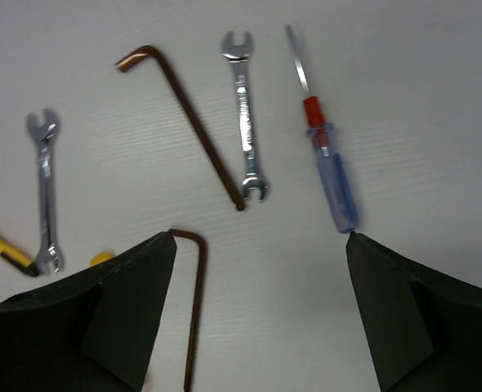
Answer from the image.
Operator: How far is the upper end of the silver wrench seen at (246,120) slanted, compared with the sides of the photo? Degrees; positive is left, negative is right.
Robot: 7
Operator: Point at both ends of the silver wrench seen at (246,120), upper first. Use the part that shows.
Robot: (234,30) and (256,202)
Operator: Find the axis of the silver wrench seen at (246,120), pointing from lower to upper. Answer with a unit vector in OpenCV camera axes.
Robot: [-0.13, -0.99, -0.01]
